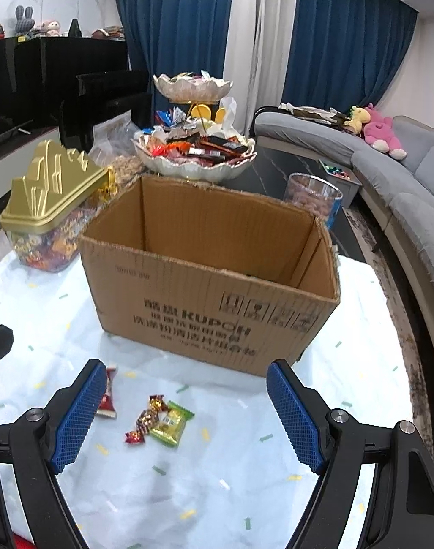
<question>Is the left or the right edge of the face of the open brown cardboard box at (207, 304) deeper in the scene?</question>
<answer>The left edge.</answer>
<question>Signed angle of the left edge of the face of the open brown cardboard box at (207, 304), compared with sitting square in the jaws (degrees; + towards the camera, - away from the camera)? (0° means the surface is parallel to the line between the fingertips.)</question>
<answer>-17</answer>
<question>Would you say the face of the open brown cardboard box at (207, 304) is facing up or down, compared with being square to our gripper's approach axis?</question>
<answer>Down.</answer>
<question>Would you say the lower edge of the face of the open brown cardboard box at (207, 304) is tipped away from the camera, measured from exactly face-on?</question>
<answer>Yes.</answer>
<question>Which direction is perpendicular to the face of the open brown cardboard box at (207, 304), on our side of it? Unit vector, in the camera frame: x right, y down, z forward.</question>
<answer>[-0.22, 0.66, -0.72]</answer>
